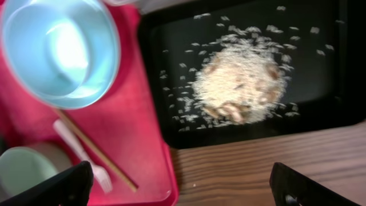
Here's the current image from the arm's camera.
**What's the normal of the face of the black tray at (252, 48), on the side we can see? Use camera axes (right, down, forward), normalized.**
[-0.12, 0.27, -0.96]

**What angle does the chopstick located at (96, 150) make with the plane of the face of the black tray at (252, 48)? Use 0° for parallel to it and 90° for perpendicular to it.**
0°

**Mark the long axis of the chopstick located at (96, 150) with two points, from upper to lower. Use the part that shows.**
(54, 108) and (136, 190)

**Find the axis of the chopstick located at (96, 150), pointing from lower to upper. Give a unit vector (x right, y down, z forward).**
[-0.65, -0.74, -0.14]

